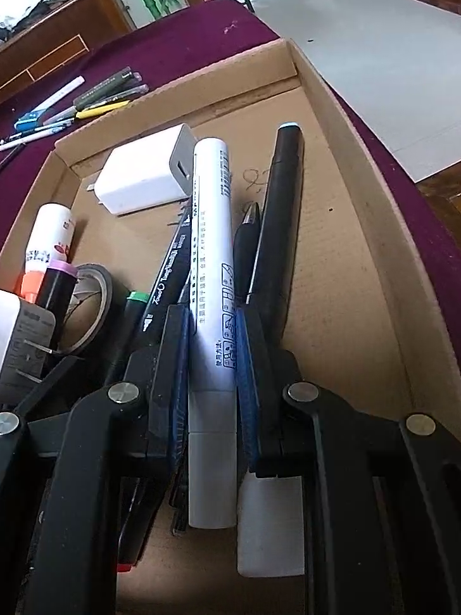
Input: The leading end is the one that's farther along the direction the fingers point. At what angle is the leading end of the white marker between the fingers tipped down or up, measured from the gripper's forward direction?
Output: 44 degrees up
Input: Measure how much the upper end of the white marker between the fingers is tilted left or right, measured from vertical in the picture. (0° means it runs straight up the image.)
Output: 1 degree right
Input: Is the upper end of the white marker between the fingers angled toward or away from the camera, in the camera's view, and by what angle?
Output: 19 degrees away from the camera
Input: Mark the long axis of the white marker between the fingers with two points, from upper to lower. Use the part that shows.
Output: (214, 139) and (209, 528)
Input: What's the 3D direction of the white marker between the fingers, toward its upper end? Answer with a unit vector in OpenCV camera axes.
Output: x=-0.01, y=-0.95, z=0.32
